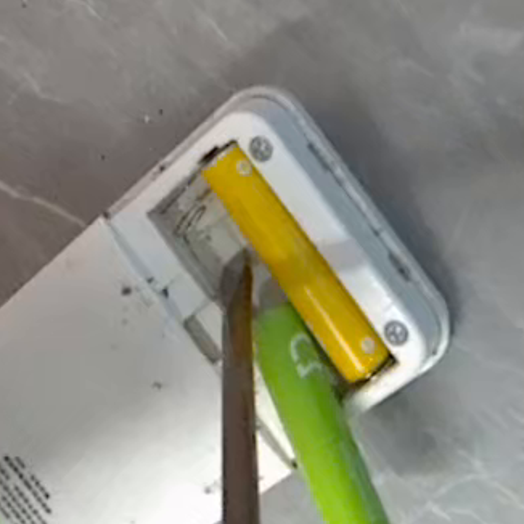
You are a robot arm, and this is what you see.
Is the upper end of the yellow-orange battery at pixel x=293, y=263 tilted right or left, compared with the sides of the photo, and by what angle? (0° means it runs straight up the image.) 36 deg left
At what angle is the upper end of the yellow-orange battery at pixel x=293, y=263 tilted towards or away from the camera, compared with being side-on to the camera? 4 deg towards
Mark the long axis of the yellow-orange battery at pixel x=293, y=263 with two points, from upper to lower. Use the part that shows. x=213, y=153 and x=373, y=374
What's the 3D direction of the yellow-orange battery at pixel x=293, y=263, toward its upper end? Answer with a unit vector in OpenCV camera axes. [-0.61, -0.79, -0.06]
